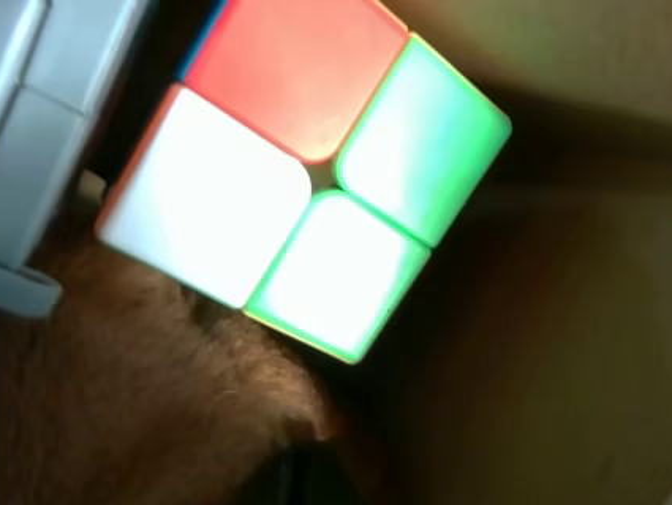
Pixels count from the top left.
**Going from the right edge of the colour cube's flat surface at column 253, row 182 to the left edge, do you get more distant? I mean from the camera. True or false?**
False

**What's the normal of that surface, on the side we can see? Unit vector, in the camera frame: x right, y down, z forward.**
[0.31, 0.24, -0.92]

